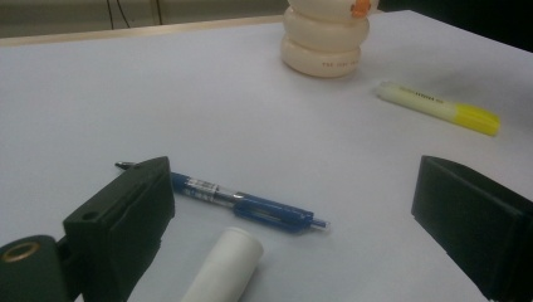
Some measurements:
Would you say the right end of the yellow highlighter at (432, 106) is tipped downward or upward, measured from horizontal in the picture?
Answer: Downward
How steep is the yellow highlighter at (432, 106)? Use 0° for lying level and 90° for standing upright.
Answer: 0 degrees
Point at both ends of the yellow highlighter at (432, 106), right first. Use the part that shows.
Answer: (500, 126) and (376, 89)
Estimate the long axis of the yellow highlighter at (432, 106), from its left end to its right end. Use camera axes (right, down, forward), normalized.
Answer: (0.89, 0.36, -0.29)
